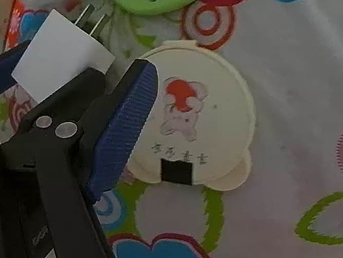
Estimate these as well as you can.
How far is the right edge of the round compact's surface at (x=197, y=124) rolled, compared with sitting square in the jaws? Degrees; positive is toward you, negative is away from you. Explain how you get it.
Normal (right, down, forward): x=-0.32, y=0.19, z=-0.93
Line between the fingertips: x=0.96, y=0.07, z=-0.26
Result: 3
